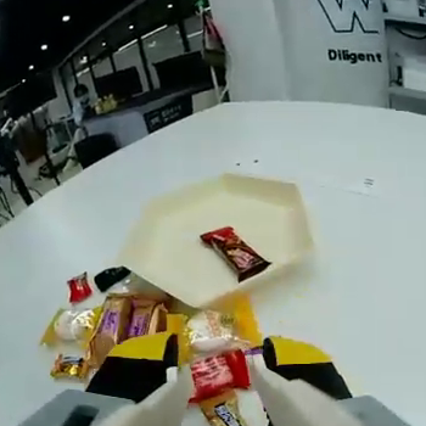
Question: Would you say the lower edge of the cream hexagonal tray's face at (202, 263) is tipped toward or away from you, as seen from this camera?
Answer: toward

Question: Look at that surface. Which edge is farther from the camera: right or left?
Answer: left

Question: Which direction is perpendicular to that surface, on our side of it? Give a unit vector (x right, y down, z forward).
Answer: (-0.22, -0.81, -0.54)

